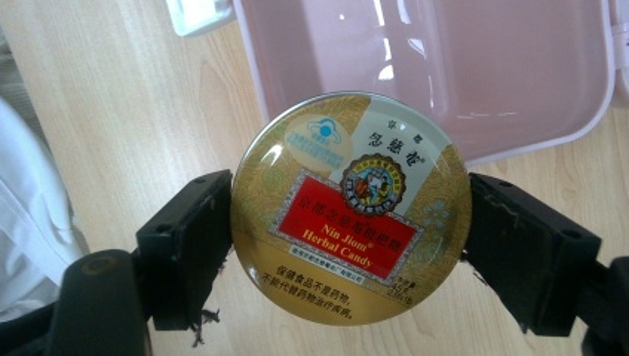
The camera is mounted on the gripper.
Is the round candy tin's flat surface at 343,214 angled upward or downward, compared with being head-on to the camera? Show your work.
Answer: Normal (right, down, forward): (-0.01, 0.21, -0.98)
Result: downward
